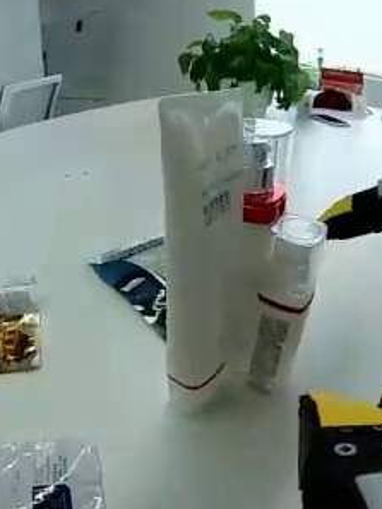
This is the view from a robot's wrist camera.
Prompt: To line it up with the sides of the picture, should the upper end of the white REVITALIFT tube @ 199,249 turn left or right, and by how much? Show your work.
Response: Ends: upper 201,89; lower 190,409
Result: Turn it 2° left

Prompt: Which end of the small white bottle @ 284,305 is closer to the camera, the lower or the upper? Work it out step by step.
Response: Ends: upper 301,216; lower 261,391
Axis, lower to upper (right, down, forward): (0.02, -0.86, -0.51)
Result: Upper

